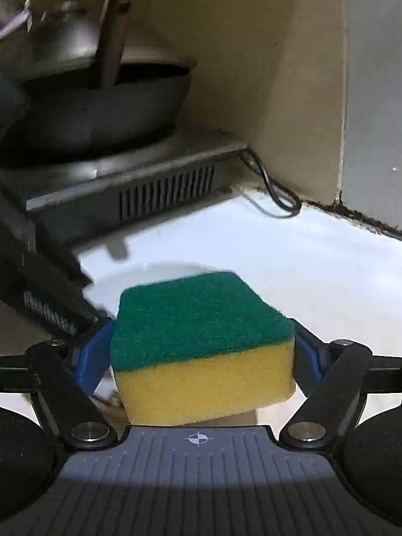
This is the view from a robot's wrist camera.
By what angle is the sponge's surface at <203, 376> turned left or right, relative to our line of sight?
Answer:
10 degrees right
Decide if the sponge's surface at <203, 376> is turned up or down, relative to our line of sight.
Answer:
down
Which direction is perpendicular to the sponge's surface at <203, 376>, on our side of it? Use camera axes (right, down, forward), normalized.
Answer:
[0.14, 0.23, -0.96]
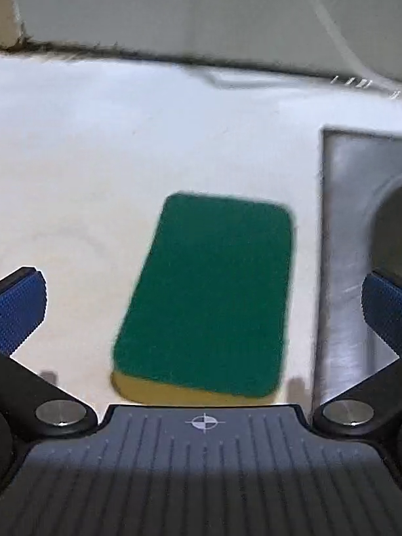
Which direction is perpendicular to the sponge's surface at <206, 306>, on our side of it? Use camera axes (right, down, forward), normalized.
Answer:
[-0.02, -0.61, -0.80]
